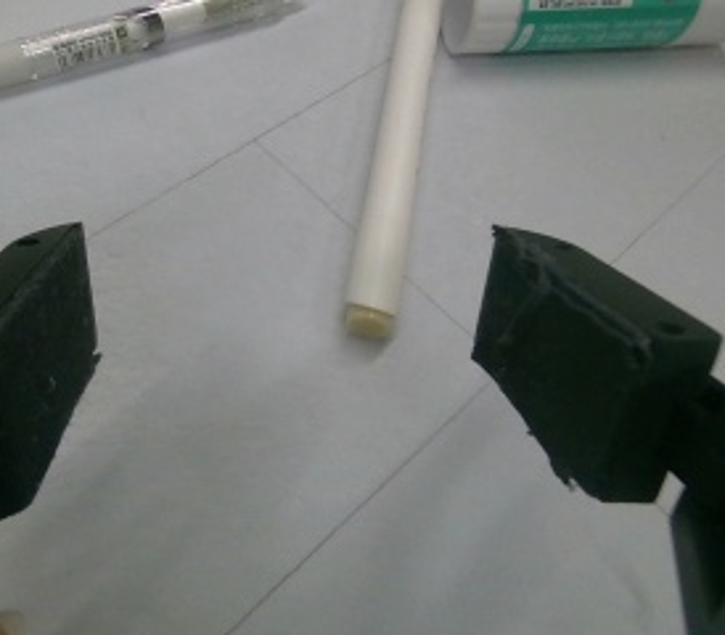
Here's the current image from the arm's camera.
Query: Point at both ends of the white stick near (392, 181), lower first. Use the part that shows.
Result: (363, 340) and (424, 0)
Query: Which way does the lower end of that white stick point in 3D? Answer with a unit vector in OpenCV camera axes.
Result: x=-0.15, y=0.85, z=-0.51
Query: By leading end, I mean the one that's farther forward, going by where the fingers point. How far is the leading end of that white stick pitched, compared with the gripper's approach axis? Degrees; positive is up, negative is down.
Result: 43
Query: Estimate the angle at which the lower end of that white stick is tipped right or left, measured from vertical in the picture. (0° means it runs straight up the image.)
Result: Left by 10°
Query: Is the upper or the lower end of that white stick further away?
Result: Upper
